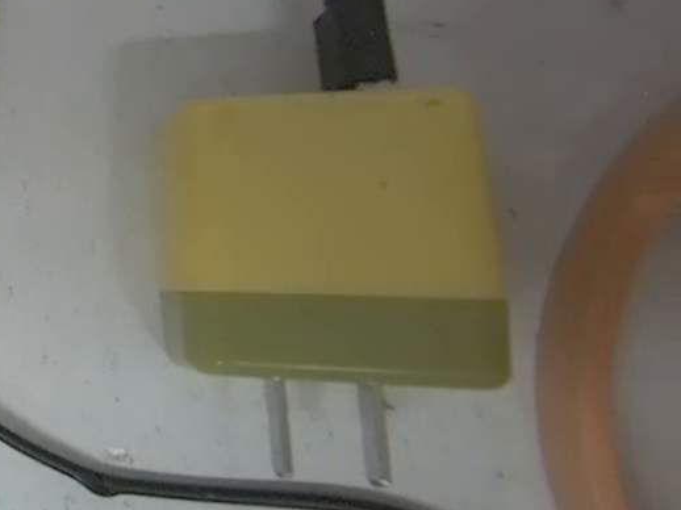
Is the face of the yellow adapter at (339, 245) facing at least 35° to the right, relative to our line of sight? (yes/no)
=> no
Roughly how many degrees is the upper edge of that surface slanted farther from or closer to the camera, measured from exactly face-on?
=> farther from the camera by 5°
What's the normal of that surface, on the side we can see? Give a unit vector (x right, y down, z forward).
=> (0.26, -0.08, -0.96)
